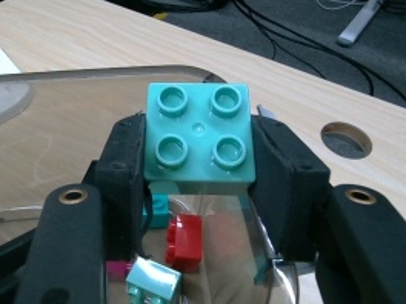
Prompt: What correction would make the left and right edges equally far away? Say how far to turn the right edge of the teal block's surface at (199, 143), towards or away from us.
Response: turn it towards us by 2 degrees

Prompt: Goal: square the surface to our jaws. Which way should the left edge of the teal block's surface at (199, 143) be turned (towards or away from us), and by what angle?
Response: turn it towards us by 3 degrees

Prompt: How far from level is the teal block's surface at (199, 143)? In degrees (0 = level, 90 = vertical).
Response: 19 degrees

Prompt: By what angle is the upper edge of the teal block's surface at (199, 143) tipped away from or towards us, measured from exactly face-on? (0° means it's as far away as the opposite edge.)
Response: away by 22 degrees

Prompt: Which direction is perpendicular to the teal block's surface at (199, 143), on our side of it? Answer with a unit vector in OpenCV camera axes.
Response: x=0.04, y=-0.35, z=-0.94

